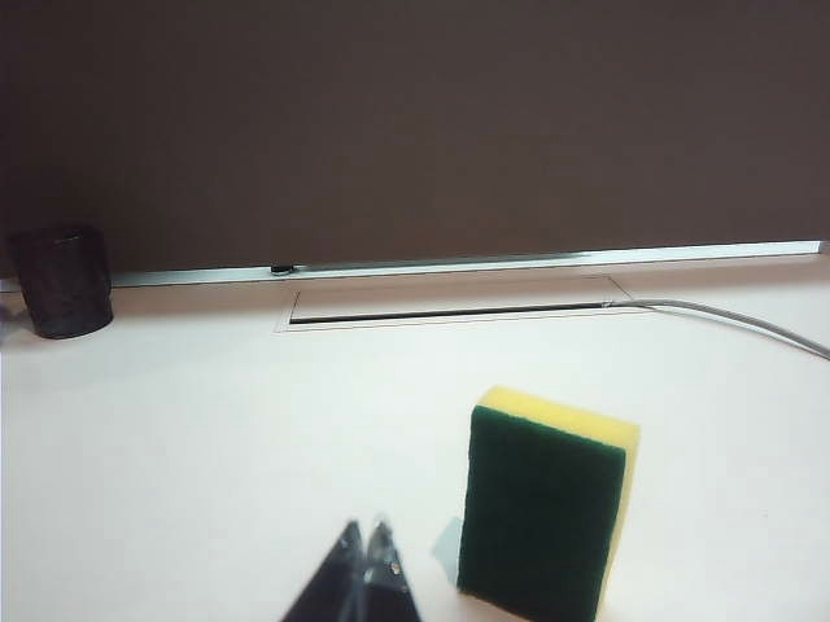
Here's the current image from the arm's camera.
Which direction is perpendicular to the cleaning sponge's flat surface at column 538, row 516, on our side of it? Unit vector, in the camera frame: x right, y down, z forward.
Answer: x=-0.48, y=0.25, z=-0.84
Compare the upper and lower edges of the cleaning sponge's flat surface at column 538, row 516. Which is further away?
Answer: lower
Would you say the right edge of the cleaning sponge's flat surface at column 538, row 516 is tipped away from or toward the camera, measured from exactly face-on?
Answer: toward
